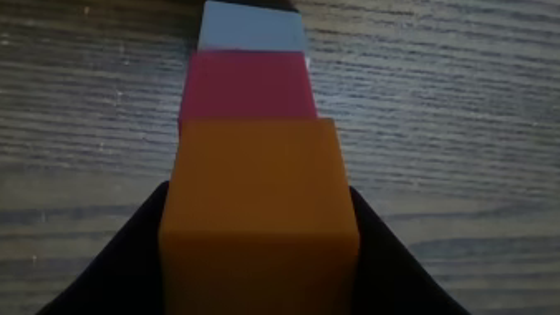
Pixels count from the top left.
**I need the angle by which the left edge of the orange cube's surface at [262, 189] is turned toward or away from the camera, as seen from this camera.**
toward by 5 degrees

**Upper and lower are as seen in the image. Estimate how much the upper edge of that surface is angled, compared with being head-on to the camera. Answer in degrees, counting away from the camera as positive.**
42

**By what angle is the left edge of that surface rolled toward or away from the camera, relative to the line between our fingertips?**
toward by 4 degrees

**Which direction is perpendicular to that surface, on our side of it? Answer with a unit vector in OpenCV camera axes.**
x=0.08, y=-0.71, z=-0.70

